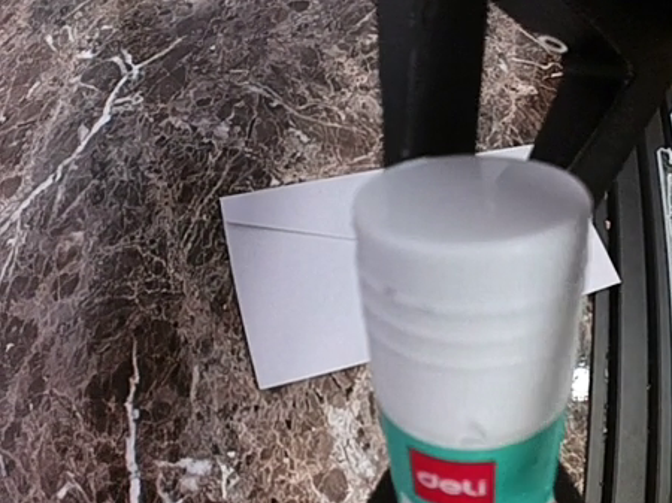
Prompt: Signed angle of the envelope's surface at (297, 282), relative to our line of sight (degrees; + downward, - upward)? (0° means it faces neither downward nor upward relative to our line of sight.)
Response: -23

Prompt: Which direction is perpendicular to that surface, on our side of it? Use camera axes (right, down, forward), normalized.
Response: [0.05, -0.44, -0.90]

